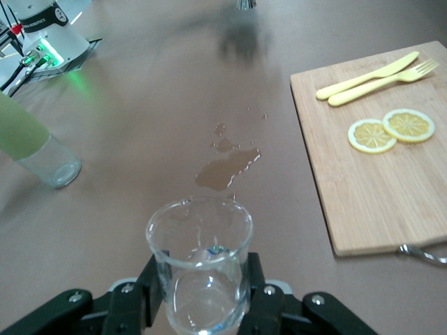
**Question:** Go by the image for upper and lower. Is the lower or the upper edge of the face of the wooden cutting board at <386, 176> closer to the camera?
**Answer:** lower

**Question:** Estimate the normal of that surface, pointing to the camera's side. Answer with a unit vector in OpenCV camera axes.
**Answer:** (-0.28, -0.60, -0.75)

